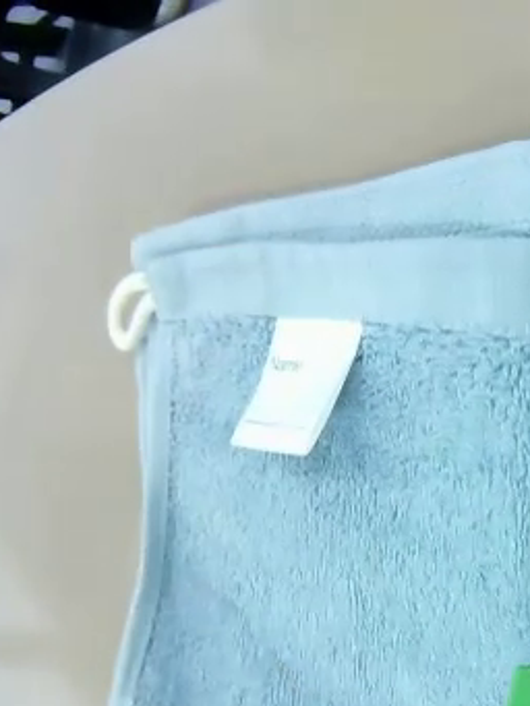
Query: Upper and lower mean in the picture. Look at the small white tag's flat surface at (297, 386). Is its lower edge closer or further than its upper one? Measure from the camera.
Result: closer
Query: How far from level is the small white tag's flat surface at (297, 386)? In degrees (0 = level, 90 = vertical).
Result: 29 deg
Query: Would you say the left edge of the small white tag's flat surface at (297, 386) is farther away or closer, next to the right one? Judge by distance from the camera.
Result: farther away
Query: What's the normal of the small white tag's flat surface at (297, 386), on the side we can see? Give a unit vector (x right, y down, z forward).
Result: x=-0.73, y=-0.44, z=-0.53
